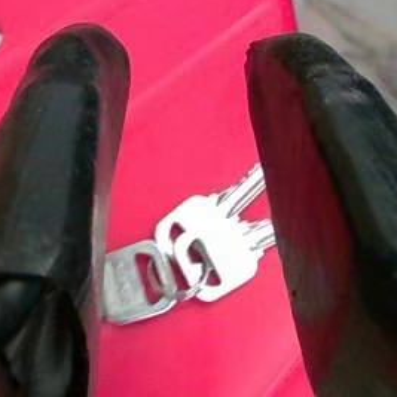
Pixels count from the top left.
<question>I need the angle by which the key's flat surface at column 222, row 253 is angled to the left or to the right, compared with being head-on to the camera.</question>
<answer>7° to the right.</answer>
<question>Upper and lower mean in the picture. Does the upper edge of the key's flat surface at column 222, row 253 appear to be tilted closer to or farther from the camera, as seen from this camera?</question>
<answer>Farther from the camera.</answer>
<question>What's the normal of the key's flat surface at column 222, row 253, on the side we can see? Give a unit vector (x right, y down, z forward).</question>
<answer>[0.08, -0.44, -0.89]</answer>
